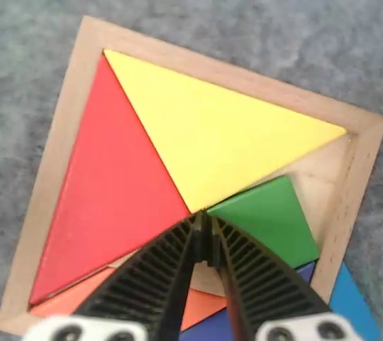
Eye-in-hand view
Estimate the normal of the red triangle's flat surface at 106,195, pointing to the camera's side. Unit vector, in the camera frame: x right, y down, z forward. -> (-0.03, 0.07, -1.00)
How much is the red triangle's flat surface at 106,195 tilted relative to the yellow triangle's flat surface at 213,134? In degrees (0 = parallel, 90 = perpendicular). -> 1 deg
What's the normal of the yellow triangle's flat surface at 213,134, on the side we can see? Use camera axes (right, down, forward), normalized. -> (-0.04, 0.08, -1.00)
